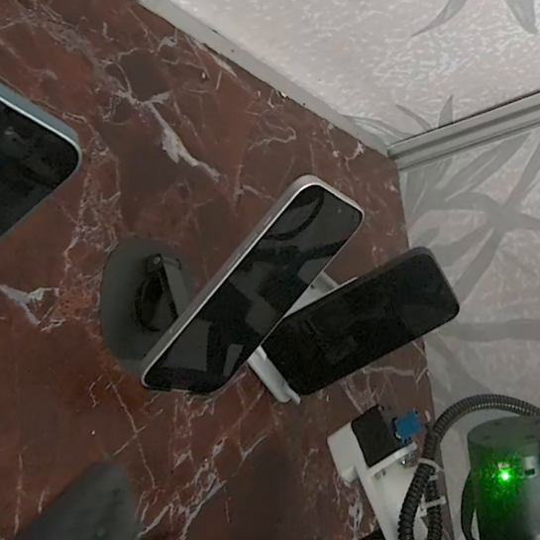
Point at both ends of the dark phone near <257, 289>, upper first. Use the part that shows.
<341, 189> and <162, 402>
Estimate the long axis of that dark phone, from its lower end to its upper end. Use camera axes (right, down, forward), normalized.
[0.64, -0.72, -0.28]
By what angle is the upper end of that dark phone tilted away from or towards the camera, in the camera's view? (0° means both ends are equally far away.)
Towards the camera by 18 degrees
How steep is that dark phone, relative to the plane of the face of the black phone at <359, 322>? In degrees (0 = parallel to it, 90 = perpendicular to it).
13 degrees
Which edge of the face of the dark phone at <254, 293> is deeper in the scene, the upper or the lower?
The lower edge
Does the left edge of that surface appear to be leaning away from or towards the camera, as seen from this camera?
Towards the camera
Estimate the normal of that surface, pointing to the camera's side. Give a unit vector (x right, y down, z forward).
[0.49, 0.66, -0.57]
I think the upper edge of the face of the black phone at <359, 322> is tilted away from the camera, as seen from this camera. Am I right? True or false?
False
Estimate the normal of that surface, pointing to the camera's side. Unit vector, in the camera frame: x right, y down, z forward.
[0.00, 0.62, -0.79]
